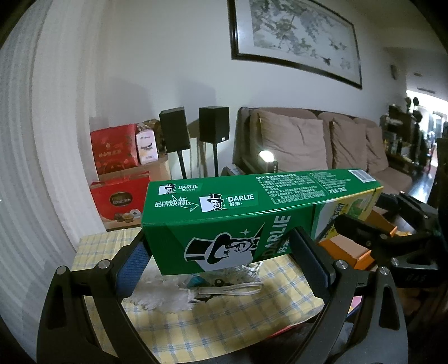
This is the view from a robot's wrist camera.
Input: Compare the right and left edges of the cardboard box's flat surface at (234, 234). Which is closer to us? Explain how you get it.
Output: Normal (right, down, forward): [0.22, 0.42, -0.88]
Result: The left edge
